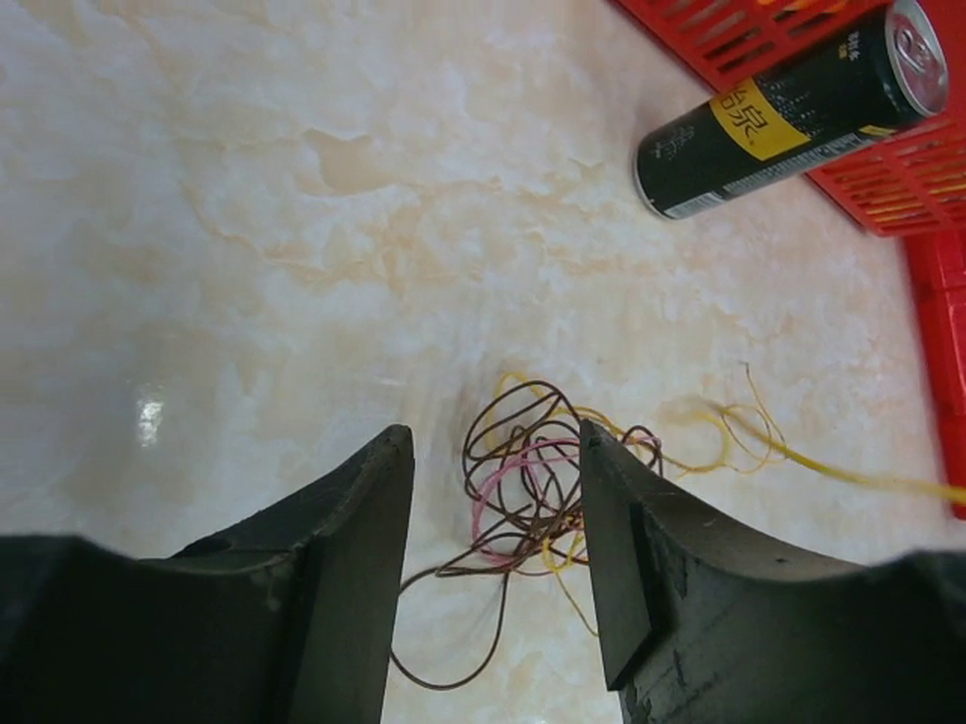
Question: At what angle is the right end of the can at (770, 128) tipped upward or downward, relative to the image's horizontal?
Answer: up by 25 deg

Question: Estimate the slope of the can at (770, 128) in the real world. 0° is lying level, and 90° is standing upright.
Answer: 88 deg

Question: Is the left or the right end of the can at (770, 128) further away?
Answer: left

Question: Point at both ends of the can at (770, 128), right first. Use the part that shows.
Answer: (940, 47) and (638, 190)

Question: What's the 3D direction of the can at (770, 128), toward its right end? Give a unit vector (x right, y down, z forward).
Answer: [0.54, -0.12, -0.84]

